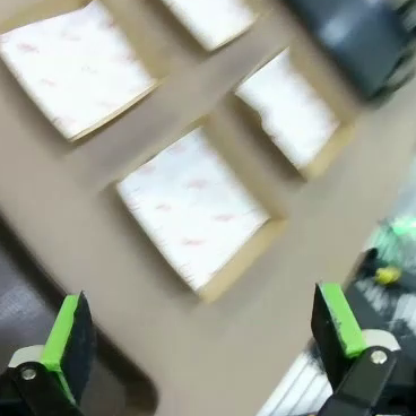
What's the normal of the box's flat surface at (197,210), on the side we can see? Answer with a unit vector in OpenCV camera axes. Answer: (0.48, -0.25, -0.84)
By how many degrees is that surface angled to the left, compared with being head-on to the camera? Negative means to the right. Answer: -28
